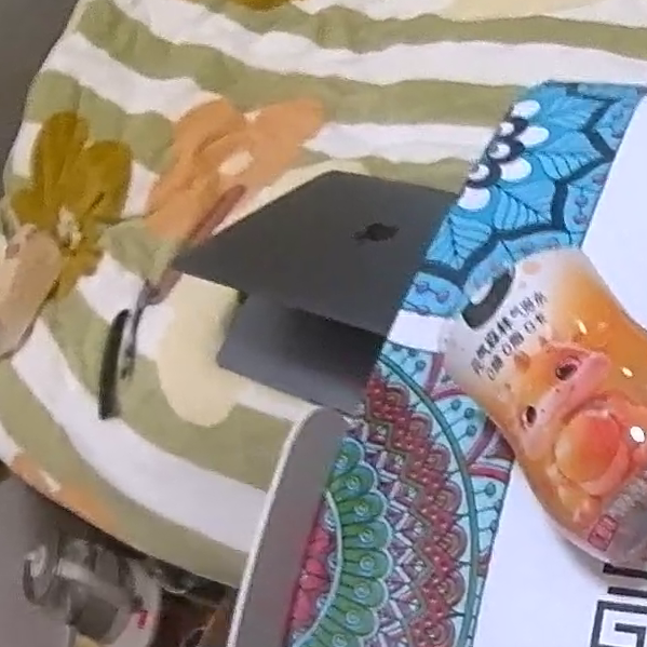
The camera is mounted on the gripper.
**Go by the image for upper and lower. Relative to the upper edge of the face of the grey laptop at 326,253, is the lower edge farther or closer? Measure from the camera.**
Closer

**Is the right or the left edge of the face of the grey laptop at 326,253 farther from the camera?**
Left

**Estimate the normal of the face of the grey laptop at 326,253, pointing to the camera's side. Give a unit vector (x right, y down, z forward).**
(-0.16, -0.84, -0.52)

